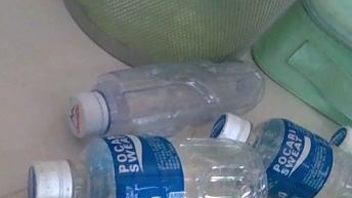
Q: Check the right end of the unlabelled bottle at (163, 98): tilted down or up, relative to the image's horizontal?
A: Up
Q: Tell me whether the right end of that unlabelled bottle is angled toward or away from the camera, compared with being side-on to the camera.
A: Away
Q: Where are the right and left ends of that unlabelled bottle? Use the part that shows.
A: (264, 82) and (67, 114)
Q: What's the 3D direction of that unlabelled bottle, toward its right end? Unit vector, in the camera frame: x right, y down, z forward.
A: (0.79, -0.12, 0.60)
